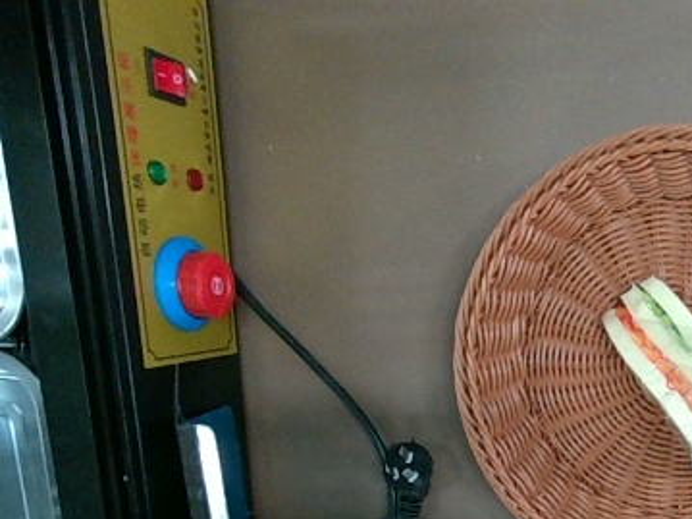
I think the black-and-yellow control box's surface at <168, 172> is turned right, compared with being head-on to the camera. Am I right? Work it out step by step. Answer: Normal (right, down, forward): [0.91, -0.01, -0.42]
Result: Yes
